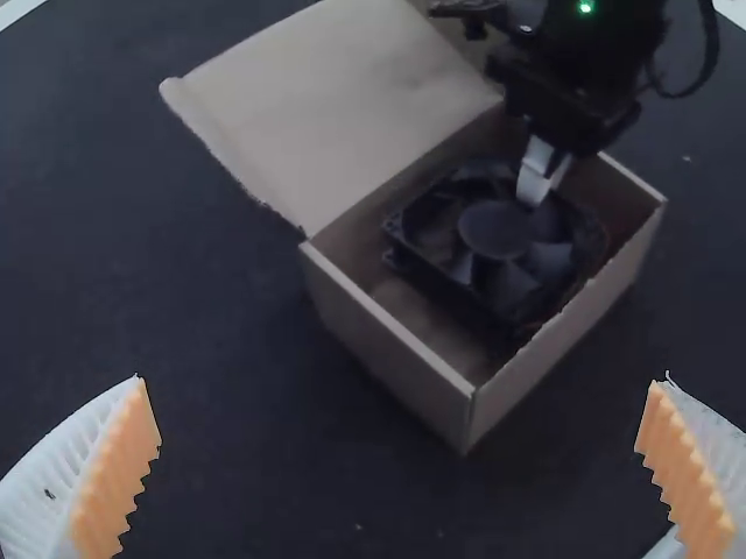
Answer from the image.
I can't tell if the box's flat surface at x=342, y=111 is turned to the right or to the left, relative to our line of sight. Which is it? right
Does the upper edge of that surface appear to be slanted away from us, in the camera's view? yes
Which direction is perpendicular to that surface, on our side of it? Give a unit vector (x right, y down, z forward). (0.20, -0.22, -0.96)
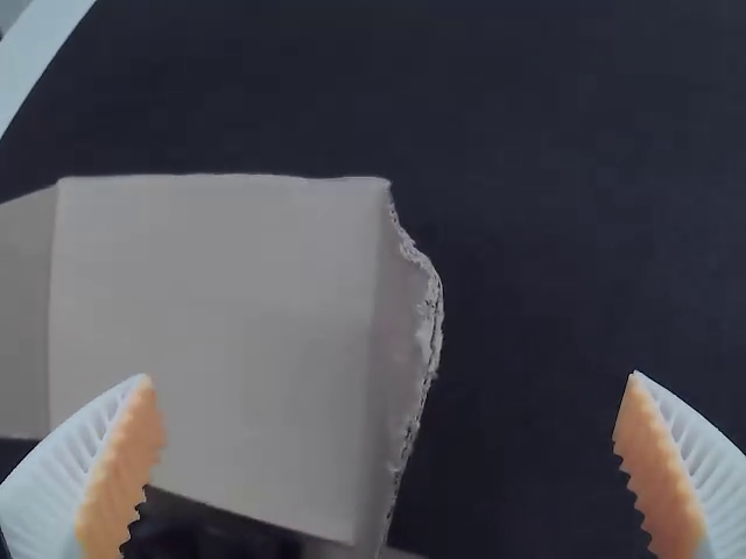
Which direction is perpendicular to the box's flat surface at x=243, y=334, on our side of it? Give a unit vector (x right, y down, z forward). (-0.33, -0.01, -0.95)
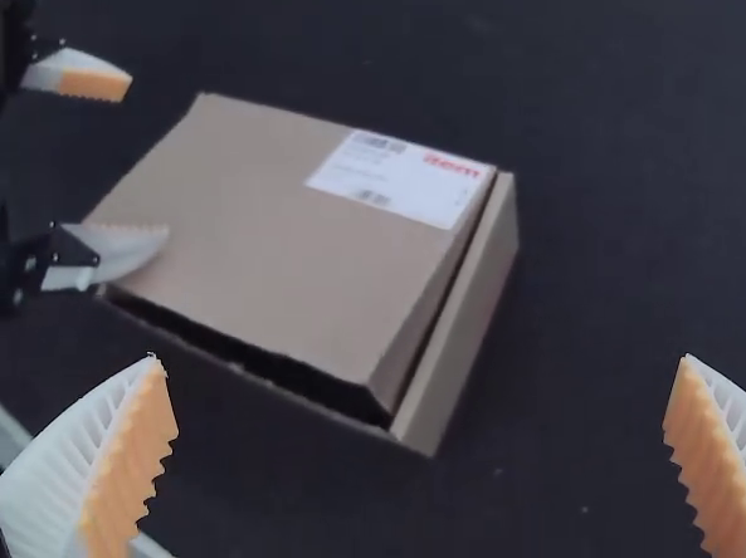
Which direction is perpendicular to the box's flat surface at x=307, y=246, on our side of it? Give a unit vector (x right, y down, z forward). (-0.21, -0.49, -0.84)
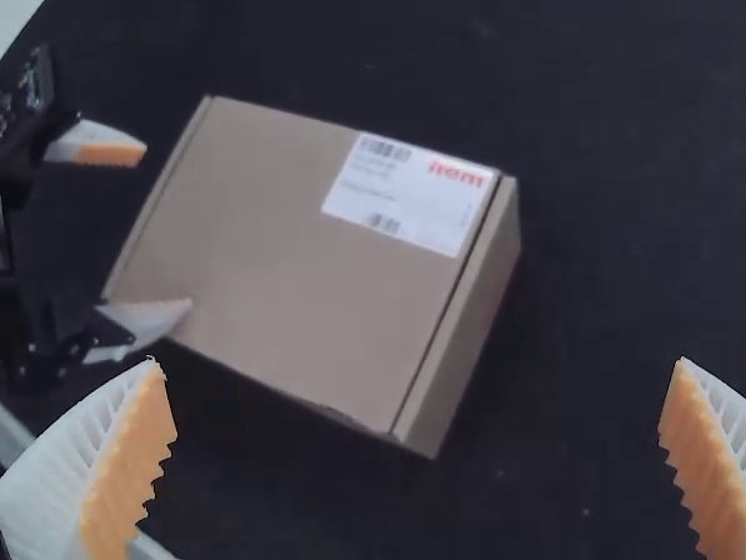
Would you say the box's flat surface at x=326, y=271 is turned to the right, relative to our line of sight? no
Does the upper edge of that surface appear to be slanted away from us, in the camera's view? yes
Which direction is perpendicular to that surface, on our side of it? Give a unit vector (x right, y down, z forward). (-0.25, -0.34, -0.91)
